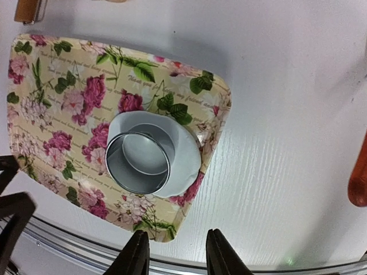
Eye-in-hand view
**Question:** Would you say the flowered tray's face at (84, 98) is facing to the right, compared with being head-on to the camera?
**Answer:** no

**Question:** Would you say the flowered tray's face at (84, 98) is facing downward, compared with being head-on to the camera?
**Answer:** yes

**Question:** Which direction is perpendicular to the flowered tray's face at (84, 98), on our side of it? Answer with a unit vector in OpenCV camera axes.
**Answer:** [-0.16, 0.32, -0.93]

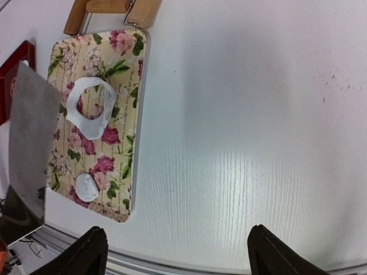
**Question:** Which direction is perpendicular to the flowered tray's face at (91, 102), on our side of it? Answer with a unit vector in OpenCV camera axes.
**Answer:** [-0.29, 0.13, -0.95]

